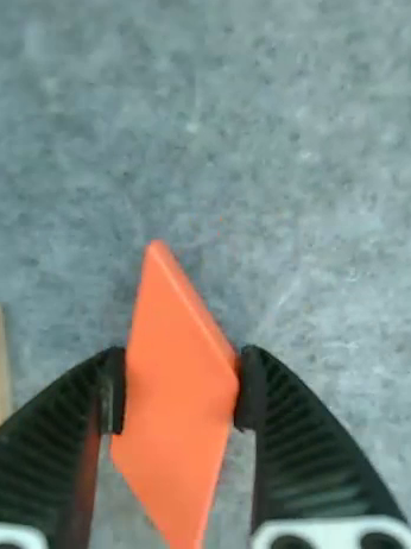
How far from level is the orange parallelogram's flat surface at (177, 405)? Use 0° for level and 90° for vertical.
15 degrees
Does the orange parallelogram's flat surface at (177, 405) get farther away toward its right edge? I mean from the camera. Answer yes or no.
No
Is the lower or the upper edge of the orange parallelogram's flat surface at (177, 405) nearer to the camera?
The upper edge
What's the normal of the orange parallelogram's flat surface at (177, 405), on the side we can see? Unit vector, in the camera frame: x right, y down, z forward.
[-0.26, 0.30, -0.92]
